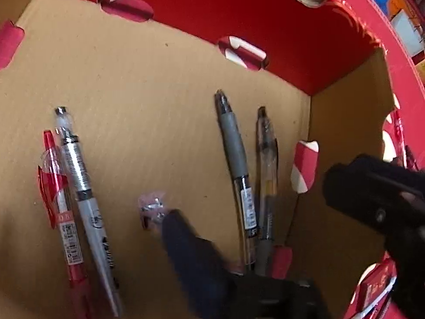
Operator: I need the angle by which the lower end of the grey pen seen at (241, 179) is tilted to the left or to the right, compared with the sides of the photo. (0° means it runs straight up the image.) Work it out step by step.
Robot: Ends: lower (252, 270); upper (217, 90)
Result: 11 degrees right.
